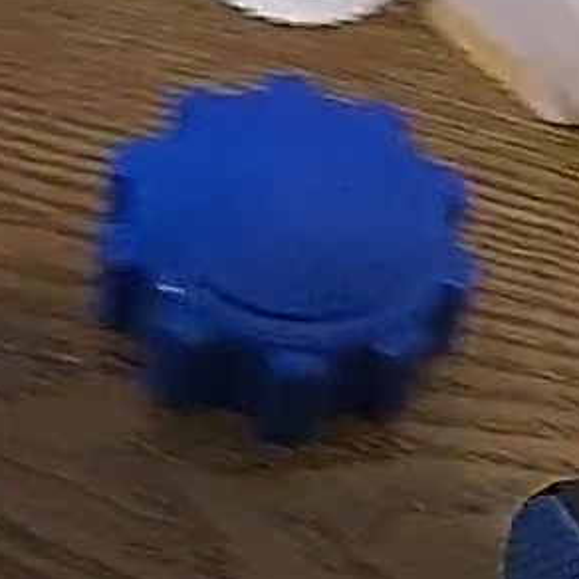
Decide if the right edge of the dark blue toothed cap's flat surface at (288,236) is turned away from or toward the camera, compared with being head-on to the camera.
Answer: Away
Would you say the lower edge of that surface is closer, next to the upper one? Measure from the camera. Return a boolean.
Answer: True
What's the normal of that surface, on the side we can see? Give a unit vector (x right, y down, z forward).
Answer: (0.15, -0.58, -0.80)
